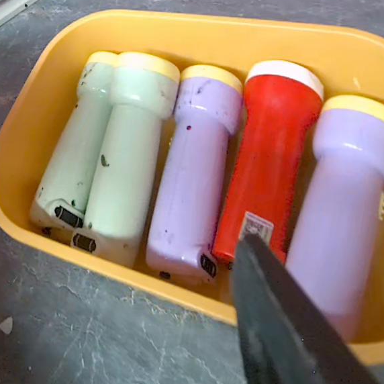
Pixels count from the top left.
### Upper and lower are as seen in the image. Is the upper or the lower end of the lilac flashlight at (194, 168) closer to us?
the lower end

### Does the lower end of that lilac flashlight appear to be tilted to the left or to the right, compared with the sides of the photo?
to the left

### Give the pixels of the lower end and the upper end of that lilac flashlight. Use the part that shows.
(174, 281) and (213, 66)

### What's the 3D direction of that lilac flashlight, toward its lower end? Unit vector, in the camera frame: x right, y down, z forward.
x=-0.22, y=0.93, z=-0.30

